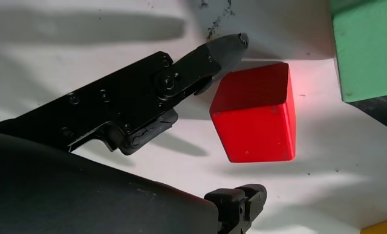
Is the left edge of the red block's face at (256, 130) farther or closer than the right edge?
Farther
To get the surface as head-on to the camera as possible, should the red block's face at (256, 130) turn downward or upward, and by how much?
Turn it 38 degrees up
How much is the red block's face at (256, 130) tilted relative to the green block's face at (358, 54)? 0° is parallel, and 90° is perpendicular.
5 degrees
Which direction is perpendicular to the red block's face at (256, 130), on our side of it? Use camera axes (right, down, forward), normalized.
[-0.33, 0.57, -0.75]
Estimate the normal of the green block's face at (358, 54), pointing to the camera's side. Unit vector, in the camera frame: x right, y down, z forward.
[-0.29, 0.64, -0.71]
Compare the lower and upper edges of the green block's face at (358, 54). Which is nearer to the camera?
Upper
